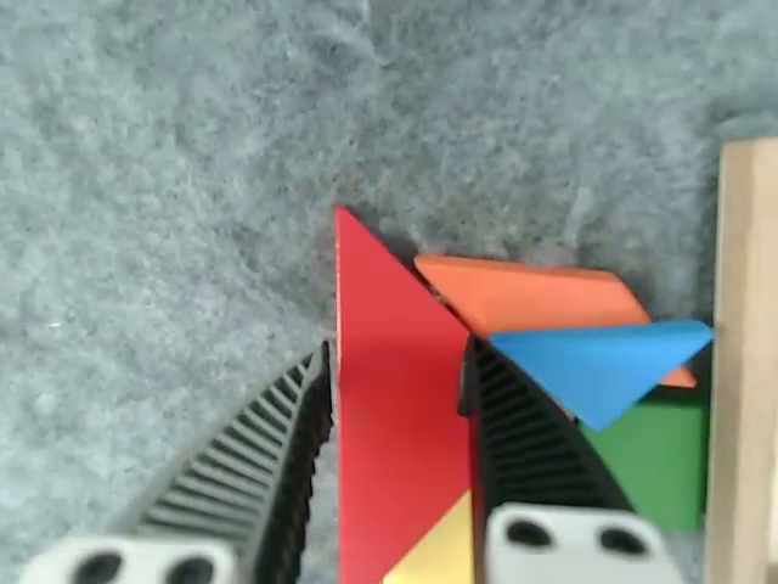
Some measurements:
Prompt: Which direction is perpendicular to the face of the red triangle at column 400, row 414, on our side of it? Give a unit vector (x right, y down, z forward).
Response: (0.03, 0.20, -0.98)

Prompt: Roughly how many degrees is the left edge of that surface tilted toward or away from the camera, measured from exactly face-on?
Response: 3° toward the camera

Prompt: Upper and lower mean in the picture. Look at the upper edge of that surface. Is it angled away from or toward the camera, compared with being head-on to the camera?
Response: toward the camera

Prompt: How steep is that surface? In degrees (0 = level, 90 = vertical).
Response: 3°

